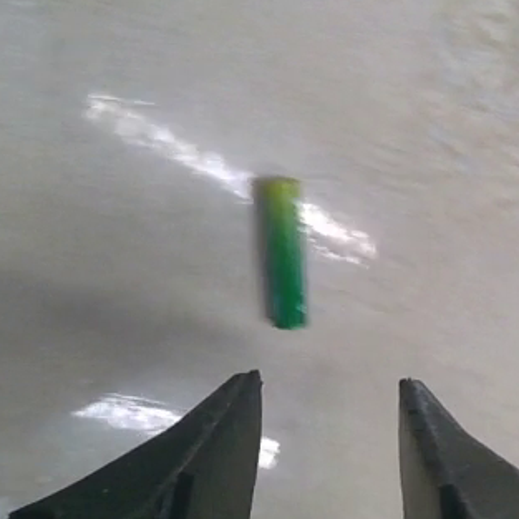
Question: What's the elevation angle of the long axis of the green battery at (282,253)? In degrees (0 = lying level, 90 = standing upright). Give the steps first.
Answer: Ends: upper (277,177); lower (287,328)
Axis, lower to upper (right, down, forward): (-0.07, -0.99, -0.13)
Up: (0.37, 0.16, -0.92)
Result: 4°

